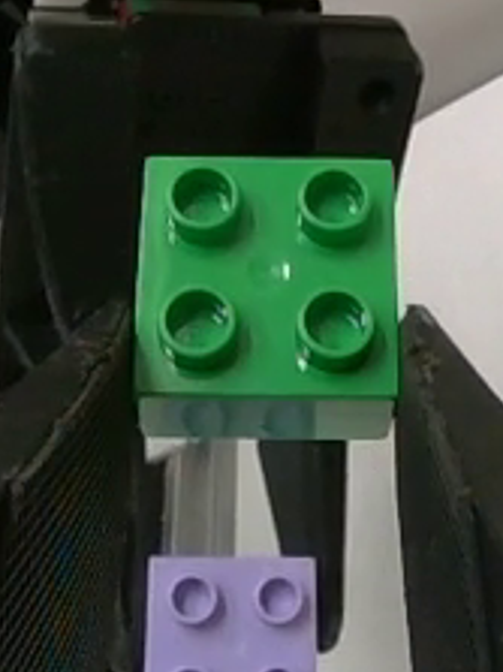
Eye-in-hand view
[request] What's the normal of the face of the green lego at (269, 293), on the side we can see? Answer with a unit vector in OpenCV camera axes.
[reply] (-0.04, -0.25, -0.97)
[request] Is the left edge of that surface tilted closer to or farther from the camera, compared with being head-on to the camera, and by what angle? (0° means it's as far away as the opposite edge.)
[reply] 1 degree farther
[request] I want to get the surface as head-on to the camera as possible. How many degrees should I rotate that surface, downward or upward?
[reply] Turn it 17 degrees down
